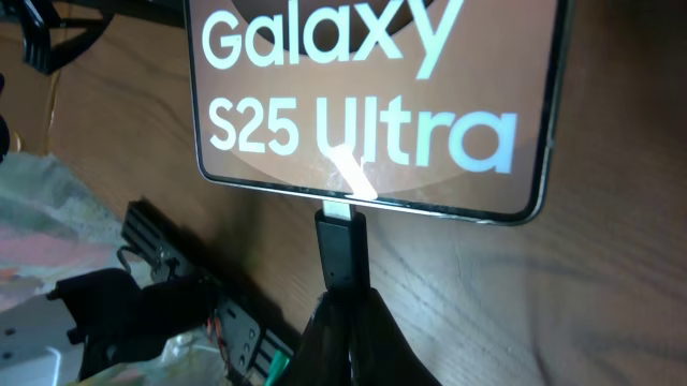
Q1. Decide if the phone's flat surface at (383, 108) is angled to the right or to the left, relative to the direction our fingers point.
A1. Left.

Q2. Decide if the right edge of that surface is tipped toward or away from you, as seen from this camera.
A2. Toward.

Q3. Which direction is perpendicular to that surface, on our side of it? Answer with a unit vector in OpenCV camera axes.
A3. x=-0.40, y=0.25, z=-0.88

